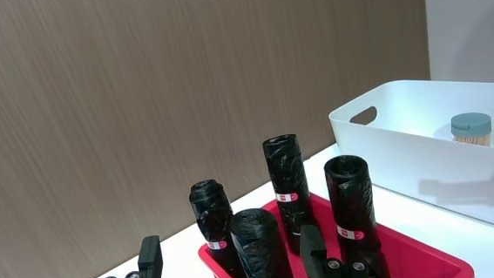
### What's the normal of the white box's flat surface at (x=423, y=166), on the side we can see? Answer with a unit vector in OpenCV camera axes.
x=-0.77, y=0.49, z=-0.39

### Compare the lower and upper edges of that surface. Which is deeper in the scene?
The lower edge

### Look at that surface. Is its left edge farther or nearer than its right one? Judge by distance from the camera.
Farther

